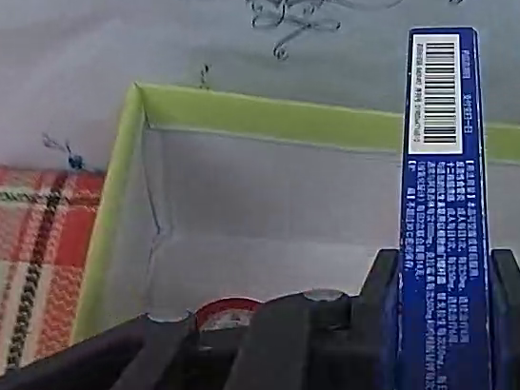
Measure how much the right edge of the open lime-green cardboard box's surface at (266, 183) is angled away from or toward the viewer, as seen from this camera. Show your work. Normal (right, down, forward): [-0.11, 0.75, -0.66]
Result: 9° toward the viewer
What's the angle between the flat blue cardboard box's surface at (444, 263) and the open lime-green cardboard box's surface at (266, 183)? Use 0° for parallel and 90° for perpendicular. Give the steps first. Normal (right, down, forward): [-0.29, -0.56, -0.77]
Other normal: [-0.11, 0.75, -0.66]
Result: 83°
